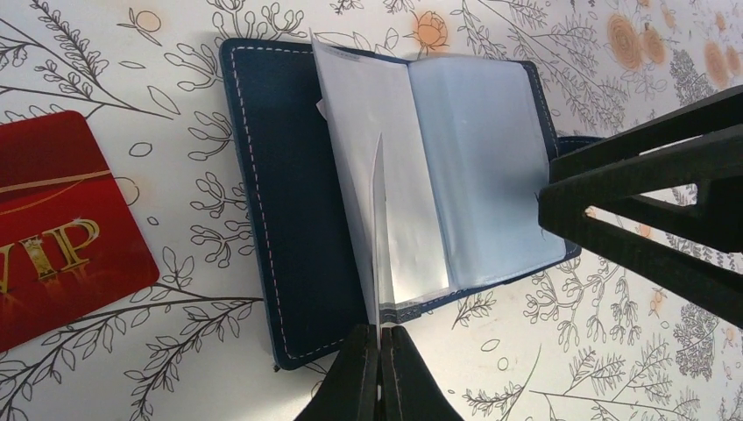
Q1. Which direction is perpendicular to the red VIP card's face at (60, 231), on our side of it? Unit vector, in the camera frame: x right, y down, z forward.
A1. [0.47, -0.14, -0.87]

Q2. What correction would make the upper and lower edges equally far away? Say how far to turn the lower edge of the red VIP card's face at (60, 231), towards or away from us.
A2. turn it 5° away from us

